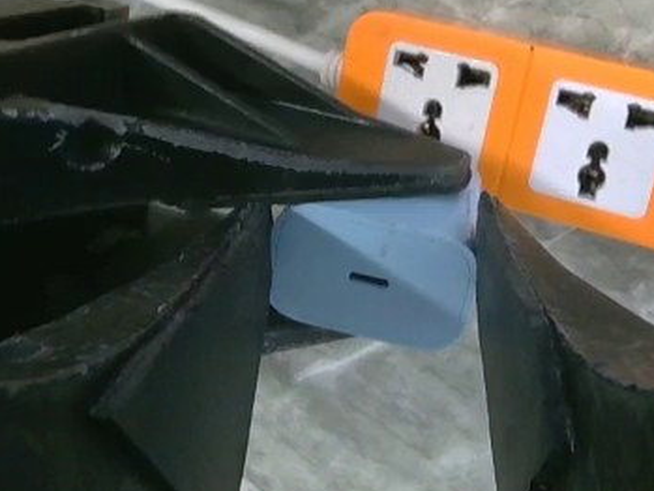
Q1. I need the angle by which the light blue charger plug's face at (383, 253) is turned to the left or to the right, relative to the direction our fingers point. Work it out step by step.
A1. Normal (right, down, forward): (-0.27, 0.40, -0.88)
Fingers: (0.06, -0.86, 0.50)
Result: left by 12°

